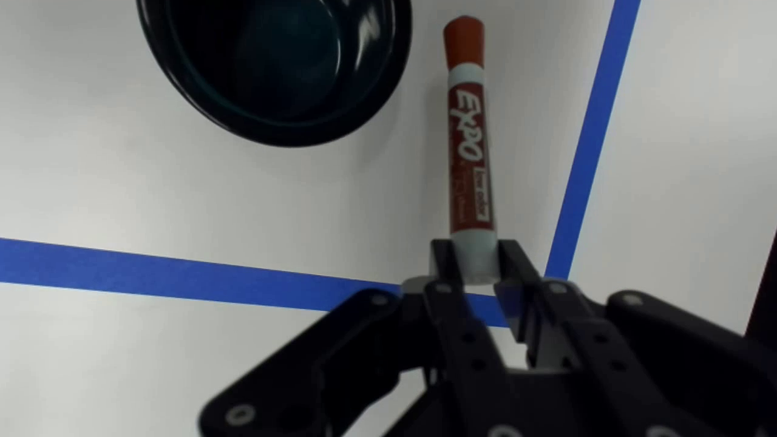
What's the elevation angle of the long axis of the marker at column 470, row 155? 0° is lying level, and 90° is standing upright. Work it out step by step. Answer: Ends: upper column 464, row 15; lower column 475, row 284
Axis, lower to upper (right, down, forward): (0.04, -0.92, 0.40)
Up: (0.33, 0.19, -0.92)
Result: 32°
